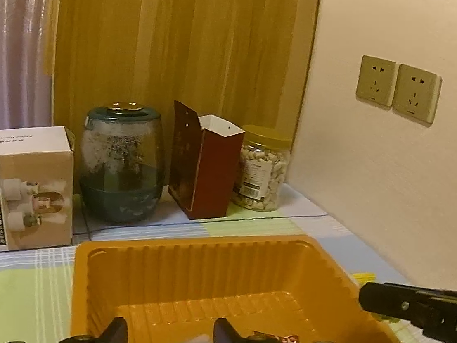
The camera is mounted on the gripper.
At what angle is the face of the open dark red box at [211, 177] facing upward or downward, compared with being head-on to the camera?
25 deg downward
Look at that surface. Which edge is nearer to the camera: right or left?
the left edge
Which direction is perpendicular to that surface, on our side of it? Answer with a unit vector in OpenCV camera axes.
(0.42, 0.38, -0.83)
